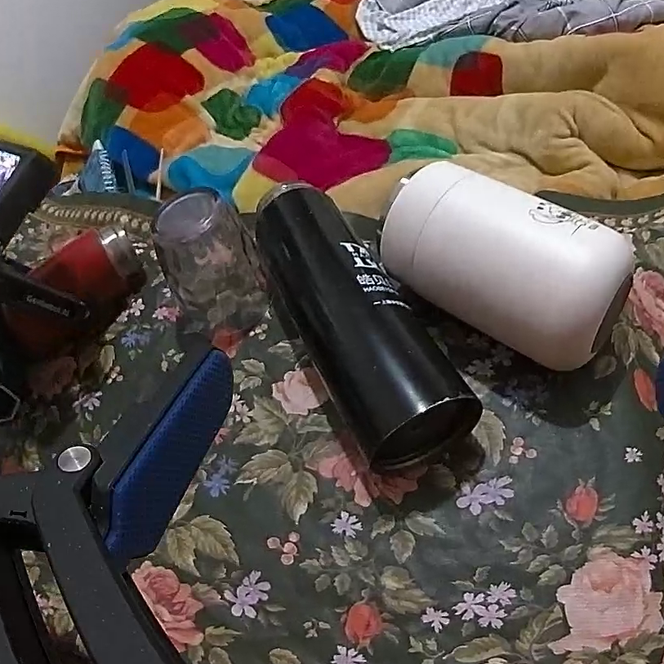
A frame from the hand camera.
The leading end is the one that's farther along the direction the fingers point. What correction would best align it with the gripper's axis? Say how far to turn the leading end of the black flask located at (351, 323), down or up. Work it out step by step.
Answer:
Ends: upper (272, 189); lower (438, 453)
Axis, lower to upper (right, down, forward): x=-0.39, y=-0.68, z=0.63
Fingers: x=0.19, y=-0.48, z=0.86
Result: Turn it down by 23 deg
